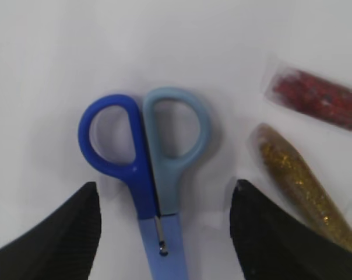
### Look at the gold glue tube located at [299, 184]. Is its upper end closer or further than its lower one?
closer

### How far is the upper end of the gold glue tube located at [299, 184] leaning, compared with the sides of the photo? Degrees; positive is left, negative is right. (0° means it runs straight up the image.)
36

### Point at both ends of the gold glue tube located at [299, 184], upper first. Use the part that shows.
[257, 126] and [348, 253]

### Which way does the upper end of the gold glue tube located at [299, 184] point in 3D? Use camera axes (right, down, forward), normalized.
[-0.60, -0.77, -0.20]

